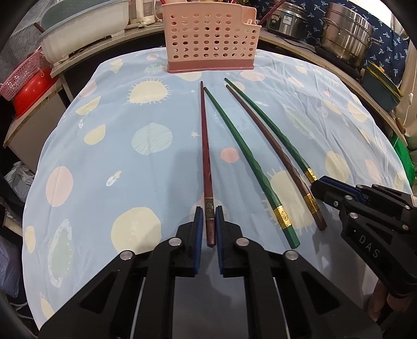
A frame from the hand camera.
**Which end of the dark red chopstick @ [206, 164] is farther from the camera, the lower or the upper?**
upper

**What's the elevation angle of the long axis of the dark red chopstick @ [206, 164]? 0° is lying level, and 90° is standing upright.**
1°

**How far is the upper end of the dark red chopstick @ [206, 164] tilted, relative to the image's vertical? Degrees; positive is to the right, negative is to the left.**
-4

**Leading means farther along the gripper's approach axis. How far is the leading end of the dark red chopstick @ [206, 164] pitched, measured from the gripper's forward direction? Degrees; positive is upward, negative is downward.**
42

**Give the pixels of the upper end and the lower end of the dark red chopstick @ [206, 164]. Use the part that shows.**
[201, 81] and [212, 247]

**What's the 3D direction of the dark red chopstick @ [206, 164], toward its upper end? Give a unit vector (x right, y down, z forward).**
x=-0.06, y=-0.84, z=0.54

